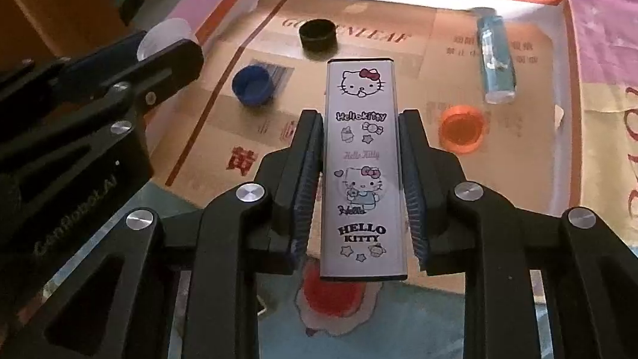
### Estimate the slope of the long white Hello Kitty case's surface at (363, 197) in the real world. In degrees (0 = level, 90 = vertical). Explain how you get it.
Normal (right, down, forward): x=-0.14, y=-0.31, z=-0.94
Up: x=-0.22, y=-0.40, z=-0.89
Result: 7 degrees

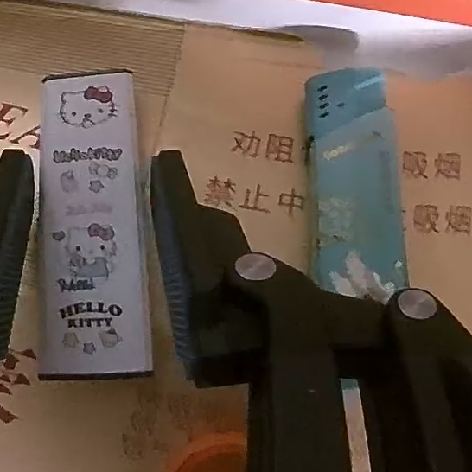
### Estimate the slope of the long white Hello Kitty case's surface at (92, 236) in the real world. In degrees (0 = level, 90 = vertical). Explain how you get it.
Normal (right, down, forward): x=0.06, y=-0.25, z=-0.97
Up: x=0.06, y=-0.20, z=-0.98
Result: 3 degrees

